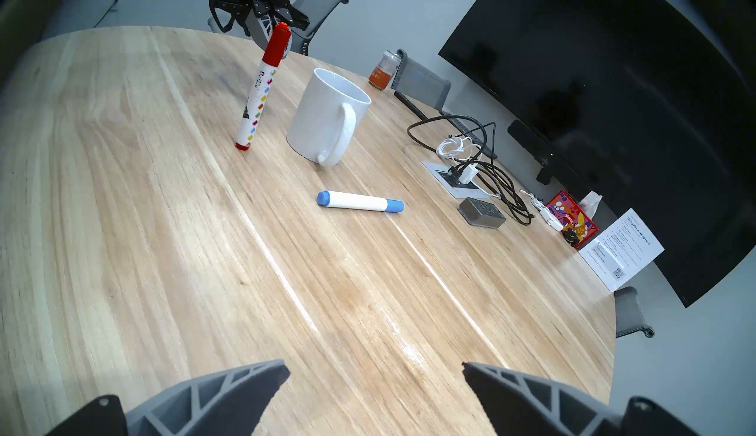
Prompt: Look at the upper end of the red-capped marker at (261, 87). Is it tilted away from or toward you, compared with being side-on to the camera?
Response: toward me

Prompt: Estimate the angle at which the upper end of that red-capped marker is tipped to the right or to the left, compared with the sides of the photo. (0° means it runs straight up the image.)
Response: 20° to the right

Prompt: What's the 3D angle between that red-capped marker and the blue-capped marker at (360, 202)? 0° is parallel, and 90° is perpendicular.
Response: 88°

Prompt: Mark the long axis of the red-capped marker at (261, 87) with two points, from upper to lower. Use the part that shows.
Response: (286, 23) and (241, 150)

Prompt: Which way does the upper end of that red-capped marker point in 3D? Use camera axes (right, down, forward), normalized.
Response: x=0.51, y=-0.75, z=-0.42

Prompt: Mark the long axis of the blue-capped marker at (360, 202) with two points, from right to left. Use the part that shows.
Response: (404, 207) and (317, 197)

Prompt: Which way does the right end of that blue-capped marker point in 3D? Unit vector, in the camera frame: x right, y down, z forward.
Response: x=0.72, y=0.05, z=0.69

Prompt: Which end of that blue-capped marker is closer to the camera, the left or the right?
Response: the left end

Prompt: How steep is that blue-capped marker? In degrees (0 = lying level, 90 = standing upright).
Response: 0°

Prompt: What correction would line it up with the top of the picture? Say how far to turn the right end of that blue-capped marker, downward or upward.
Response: turn it 6° upward

